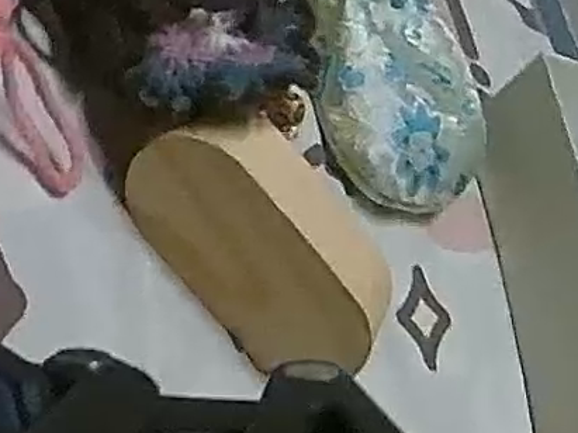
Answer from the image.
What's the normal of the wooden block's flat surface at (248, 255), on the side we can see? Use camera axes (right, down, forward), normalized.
(-0.20, 0.51, -0.84)
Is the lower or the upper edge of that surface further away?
the lower edge
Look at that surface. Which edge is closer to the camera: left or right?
the right edge
